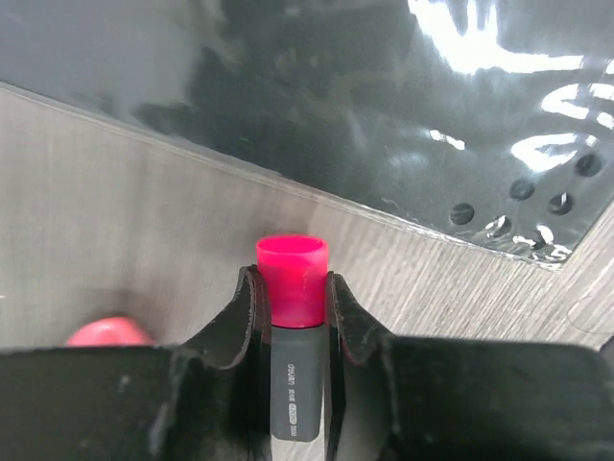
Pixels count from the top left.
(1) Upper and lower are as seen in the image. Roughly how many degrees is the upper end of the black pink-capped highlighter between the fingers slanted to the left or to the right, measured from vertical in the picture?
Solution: 0 deg.
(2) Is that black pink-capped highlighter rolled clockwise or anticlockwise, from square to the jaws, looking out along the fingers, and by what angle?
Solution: 0 deg.
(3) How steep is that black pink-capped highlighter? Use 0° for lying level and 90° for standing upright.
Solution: 20 deg.
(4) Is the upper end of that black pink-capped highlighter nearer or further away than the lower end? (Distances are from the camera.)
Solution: Nearer.
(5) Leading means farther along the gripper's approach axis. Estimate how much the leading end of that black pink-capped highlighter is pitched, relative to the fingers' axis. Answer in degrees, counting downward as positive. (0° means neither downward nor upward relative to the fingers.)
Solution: -50
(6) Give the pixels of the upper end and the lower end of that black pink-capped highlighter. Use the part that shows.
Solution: (296, 235) and (297, 441)
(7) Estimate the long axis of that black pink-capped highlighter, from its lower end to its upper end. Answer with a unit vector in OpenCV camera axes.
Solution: (0.00, -0.98, -0.18)
